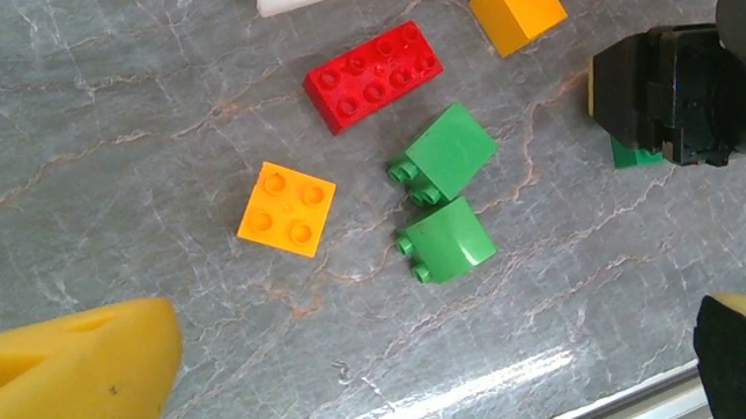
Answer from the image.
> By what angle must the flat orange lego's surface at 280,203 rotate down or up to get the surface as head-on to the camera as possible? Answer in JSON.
{"turn": "down", "degrees": 3}
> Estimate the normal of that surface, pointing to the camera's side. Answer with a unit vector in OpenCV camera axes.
(0.24, -0.05, -0.97)
